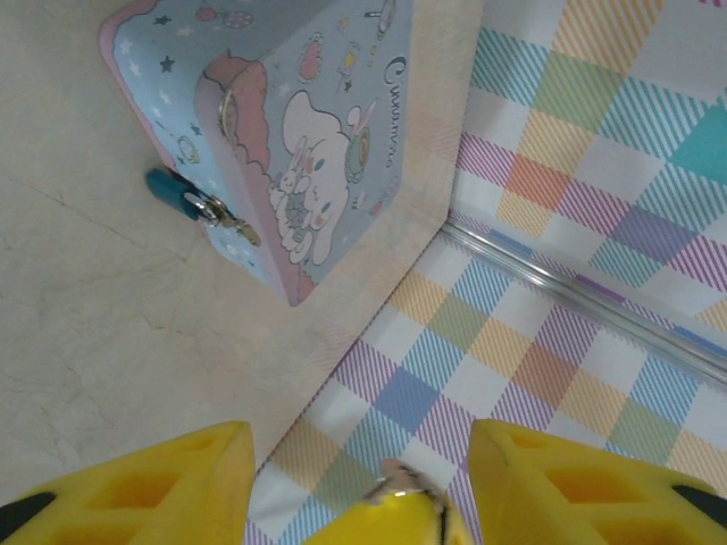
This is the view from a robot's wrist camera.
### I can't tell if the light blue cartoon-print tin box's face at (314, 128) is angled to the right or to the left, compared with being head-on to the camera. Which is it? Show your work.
Normal (right, down, forward): x=0.80, y=0.51, z=-0.32
Result: To the right

